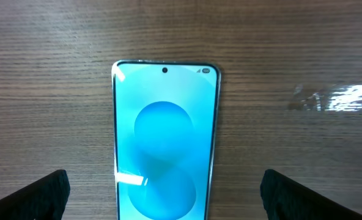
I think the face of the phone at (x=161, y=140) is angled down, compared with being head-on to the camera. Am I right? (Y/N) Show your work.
Normal (right, down, forward): x=0.00, y=0.21, z=-0.98
Result: Y
